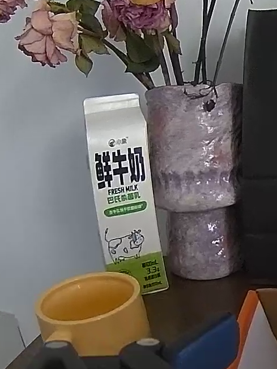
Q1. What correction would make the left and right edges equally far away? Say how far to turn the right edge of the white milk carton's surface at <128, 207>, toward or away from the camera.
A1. turn it toward the camera by 10°

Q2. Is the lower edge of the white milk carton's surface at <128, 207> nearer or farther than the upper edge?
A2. farther

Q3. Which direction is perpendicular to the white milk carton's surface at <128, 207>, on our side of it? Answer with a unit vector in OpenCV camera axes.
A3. [0.19, 0.12, -0.97]

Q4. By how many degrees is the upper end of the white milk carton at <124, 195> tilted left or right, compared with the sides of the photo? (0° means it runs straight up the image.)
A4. left by 7°

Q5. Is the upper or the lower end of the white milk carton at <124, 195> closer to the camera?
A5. upper

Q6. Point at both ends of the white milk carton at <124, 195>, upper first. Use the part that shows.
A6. <117, 93> and <140, 295>

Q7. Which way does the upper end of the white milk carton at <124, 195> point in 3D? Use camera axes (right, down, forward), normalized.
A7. [-0.12, -0.98, -0.13]

